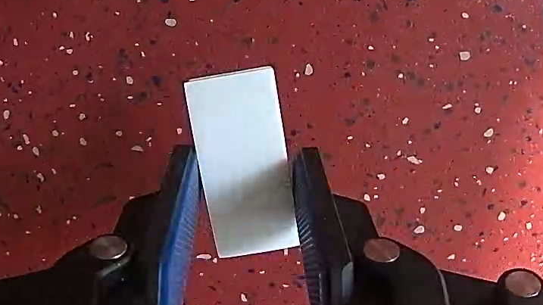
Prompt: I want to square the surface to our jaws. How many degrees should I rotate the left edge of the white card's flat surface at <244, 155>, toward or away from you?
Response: Turn it 3 degrees away from me.

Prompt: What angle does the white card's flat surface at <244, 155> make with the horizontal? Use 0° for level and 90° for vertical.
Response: 12 degrees.

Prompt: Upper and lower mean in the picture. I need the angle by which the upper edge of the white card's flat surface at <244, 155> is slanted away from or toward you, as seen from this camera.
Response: 16 degrees toward.

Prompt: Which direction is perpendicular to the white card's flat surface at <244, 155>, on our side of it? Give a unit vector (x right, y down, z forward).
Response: [0.11, 0.27, -0.96]

